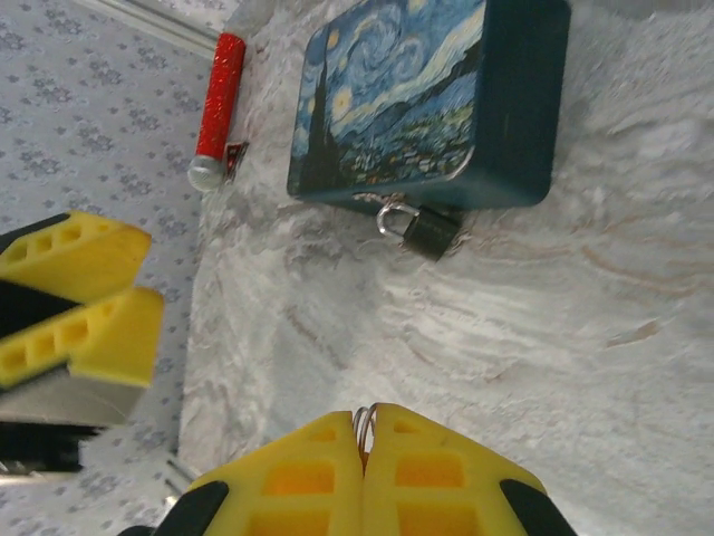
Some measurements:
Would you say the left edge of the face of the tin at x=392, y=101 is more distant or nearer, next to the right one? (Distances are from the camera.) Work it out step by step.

Normal (right, down, forward): (-0.78, -0.12, -0.61)
Result: more distant

